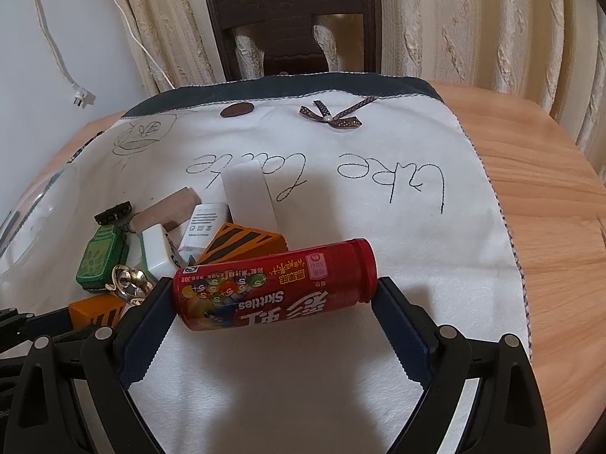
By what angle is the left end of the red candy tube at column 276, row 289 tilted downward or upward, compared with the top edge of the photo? 10 deg down
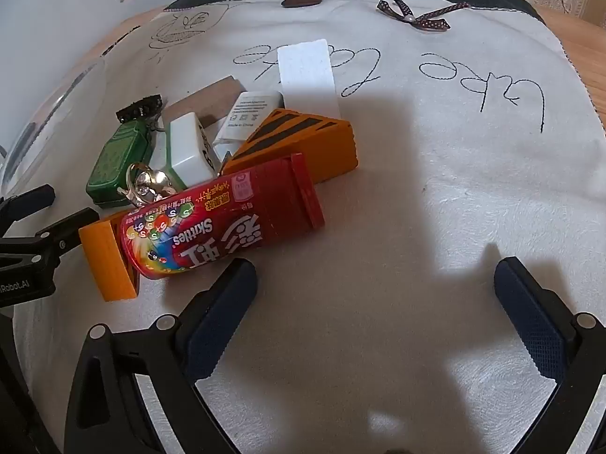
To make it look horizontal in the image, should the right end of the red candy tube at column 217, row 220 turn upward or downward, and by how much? Turn it 21 deg down
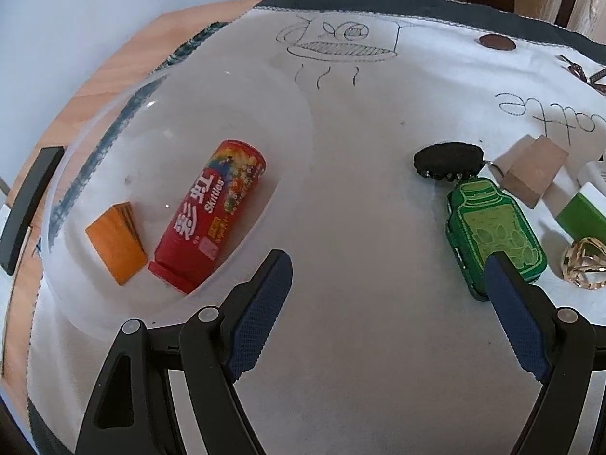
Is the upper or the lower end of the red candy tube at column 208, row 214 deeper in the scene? Upper
